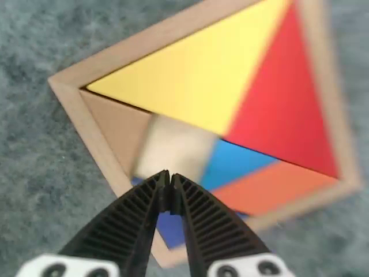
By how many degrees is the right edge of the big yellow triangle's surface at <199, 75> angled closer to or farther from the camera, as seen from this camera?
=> 6° farther from the camera
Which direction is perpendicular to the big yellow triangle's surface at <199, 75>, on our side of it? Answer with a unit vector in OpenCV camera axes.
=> [0.04, 0.28, -0.96]
